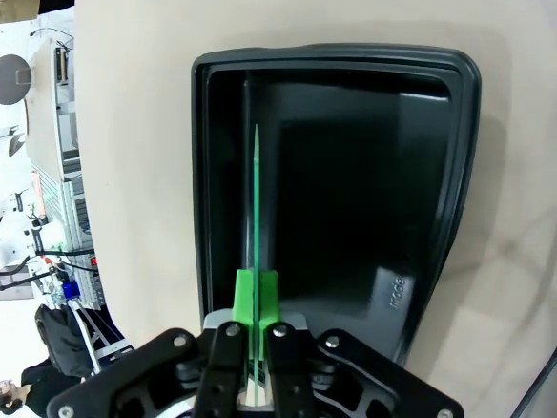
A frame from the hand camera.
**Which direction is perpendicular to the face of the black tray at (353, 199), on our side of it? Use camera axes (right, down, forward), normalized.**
(-0.67, 0.24, -0.71)

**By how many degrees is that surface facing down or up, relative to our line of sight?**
15° down.

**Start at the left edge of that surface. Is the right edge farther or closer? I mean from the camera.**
Closer.

